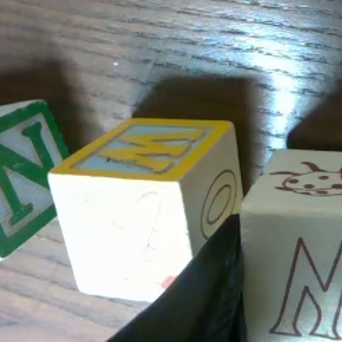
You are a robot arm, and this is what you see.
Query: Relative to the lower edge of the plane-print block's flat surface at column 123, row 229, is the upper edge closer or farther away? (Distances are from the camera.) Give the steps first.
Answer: Normal (right, down, forward): (-0.45, 0.45, -0.77)
Result: closer
